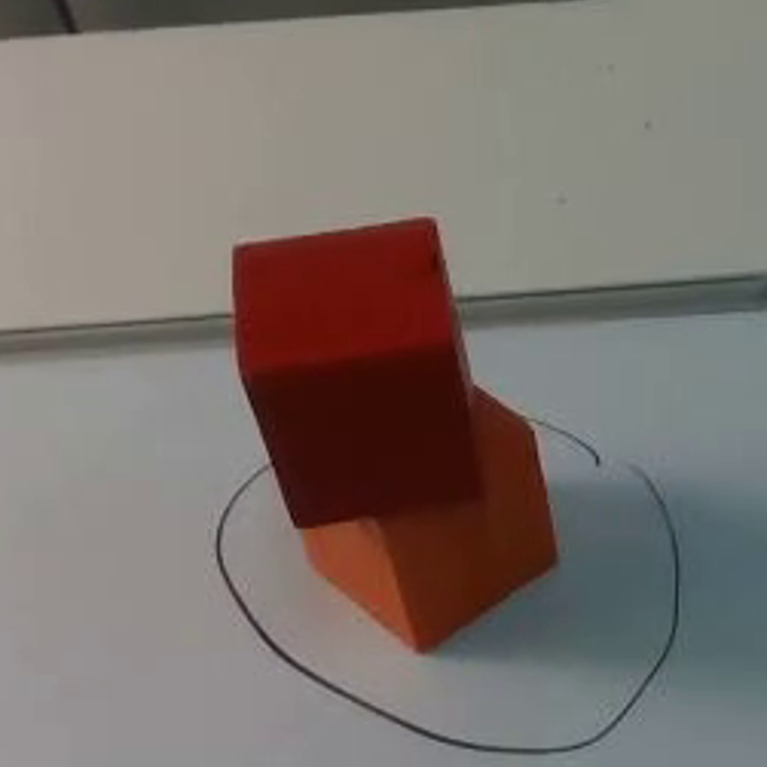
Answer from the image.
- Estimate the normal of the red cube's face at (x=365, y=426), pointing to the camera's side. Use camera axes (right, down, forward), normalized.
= [0.02, 0.65, -0.76]
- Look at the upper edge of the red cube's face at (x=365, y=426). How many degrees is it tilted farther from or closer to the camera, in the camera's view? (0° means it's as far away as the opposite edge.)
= 42° closer.
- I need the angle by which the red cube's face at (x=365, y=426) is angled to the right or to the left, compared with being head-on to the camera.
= 1° right.
